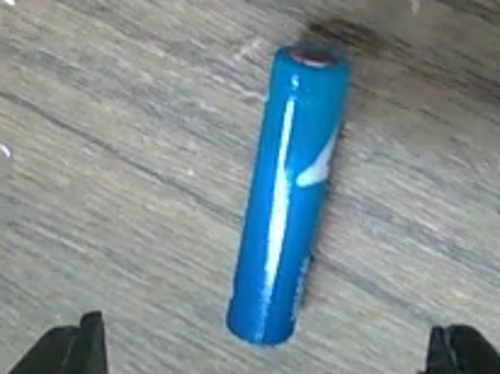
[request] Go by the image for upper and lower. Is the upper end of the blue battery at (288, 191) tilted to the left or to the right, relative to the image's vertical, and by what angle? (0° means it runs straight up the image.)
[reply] To the right by 10 deg.
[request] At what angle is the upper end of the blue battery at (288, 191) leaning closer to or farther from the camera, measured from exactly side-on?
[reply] Closer to the camera by 27 deg.
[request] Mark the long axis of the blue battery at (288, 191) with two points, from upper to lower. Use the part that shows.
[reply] (315, 43) and (261, 345)
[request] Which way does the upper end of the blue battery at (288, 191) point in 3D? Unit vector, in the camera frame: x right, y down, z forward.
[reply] x=0.14, y=-0.88, z=-0.44
